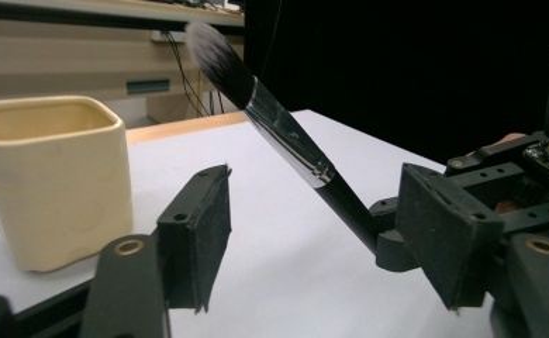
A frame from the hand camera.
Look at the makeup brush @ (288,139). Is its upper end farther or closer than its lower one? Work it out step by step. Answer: Ends: upper (187,25); lower (383,247)
Axis, lower to upper (right, down, forward): x=-0.60, y=-0.59, z=-0.54
Result: Closer
